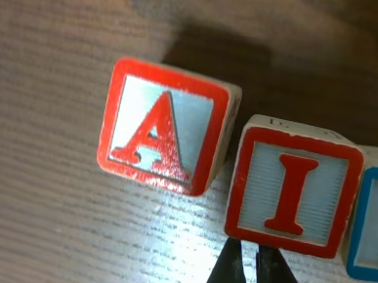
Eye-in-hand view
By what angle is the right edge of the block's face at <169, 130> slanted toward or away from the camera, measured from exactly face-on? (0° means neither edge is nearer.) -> 18° toward.
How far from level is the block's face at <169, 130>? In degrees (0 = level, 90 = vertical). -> 0°.
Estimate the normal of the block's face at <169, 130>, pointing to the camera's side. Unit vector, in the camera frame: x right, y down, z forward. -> (-0.25, 0.15, -0.96)
